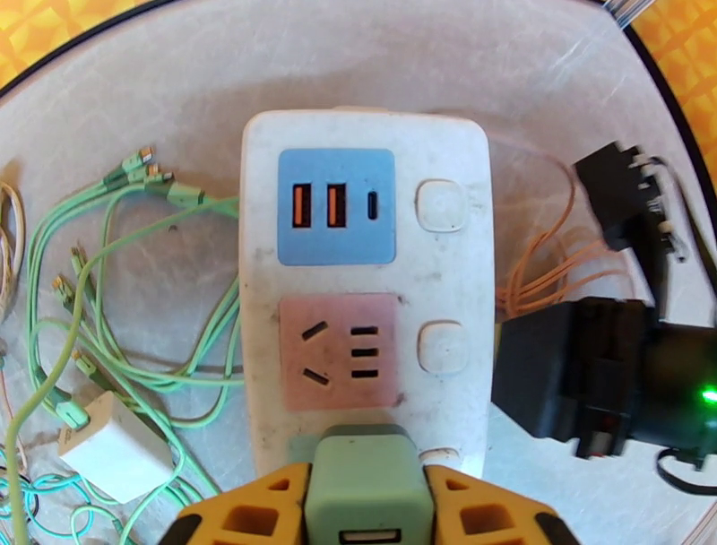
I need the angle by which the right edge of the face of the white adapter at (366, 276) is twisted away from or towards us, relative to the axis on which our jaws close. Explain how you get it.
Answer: Normal (right, down, forward): [0.13, -0.02, -0.99]
Line between the fingertips: [1.00, 0.00, 0.00]
Result: 7 degrees away.
